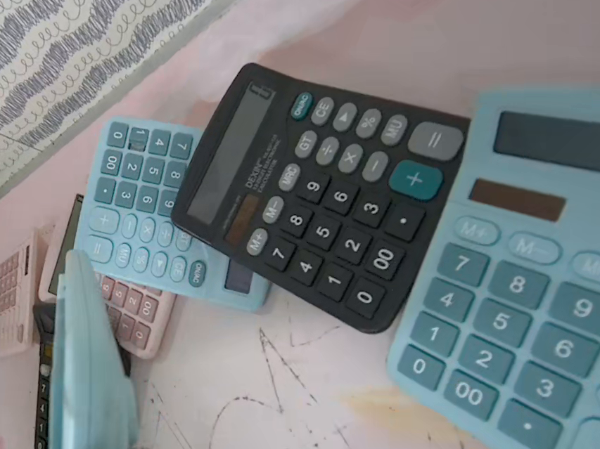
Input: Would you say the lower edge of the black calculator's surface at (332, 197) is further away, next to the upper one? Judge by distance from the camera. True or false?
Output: false
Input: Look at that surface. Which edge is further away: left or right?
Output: the left edge
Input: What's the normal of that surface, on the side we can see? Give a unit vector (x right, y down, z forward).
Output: [-0.29, -0.24, -0.93]
